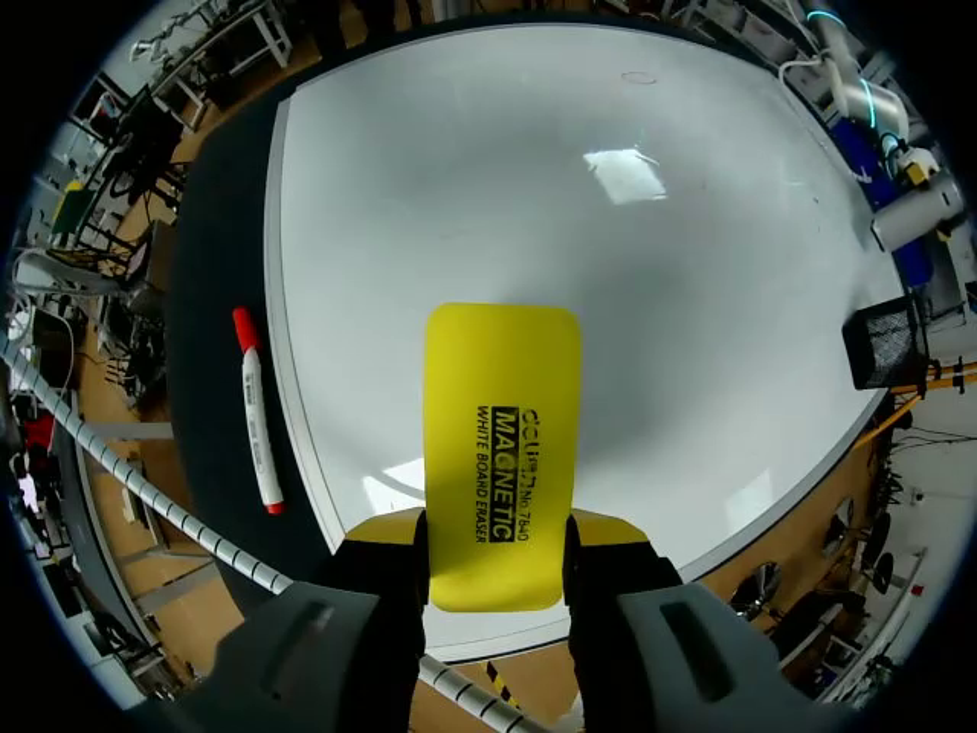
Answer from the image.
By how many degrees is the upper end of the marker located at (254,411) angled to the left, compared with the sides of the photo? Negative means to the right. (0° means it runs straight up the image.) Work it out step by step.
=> Ends: upper (249,306); lower (276,514)
Result: 7
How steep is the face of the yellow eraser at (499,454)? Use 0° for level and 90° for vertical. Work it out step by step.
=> Normal (right, down, forward): (0.05, -0.06, -1.00)
Up: (-0.04, -0.11, -0.99)
Result: 6°
